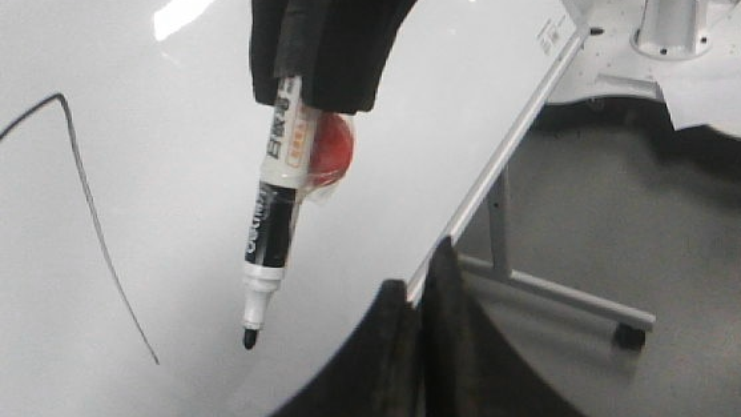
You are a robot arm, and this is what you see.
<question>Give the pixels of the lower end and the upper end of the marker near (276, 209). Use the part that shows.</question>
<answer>(247, 348) and (303, 77)</answer>
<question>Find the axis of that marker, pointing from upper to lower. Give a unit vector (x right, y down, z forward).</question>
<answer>x=-0.21, y=0.96, z=0.20</answer>
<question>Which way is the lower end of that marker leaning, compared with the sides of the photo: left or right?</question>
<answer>left</answer>
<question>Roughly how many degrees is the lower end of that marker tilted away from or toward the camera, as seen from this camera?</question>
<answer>14° away</answer>
